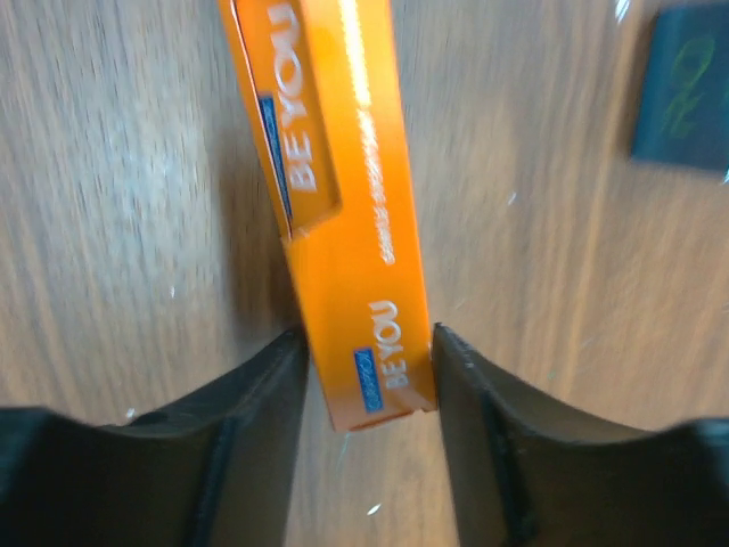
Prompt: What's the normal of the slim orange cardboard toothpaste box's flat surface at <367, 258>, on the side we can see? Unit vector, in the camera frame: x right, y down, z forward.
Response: x=0.13, y=0.38, z=-0.91

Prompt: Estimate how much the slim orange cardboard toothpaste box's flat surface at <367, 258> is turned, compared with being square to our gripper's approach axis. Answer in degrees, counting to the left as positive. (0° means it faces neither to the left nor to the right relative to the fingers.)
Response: -10

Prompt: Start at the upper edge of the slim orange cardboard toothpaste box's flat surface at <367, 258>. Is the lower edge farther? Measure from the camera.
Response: yes

